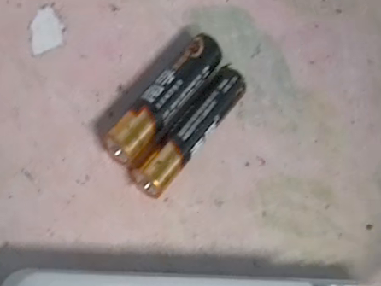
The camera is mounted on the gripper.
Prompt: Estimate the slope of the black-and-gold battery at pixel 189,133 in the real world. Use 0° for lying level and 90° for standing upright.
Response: 3°.

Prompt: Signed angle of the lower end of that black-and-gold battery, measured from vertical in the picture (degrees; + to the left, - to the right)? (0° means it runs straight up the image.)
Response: 38

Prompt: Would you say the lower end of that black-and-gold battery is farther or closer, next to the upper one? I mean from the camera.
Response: Closer.

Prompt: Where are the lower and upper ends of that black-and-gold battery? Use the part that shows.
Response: 144,191 and 238,72

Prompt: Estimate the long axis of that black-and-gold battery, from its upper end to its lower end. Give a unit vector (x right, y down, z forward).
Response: [-0.58, 0.69, -0.44]

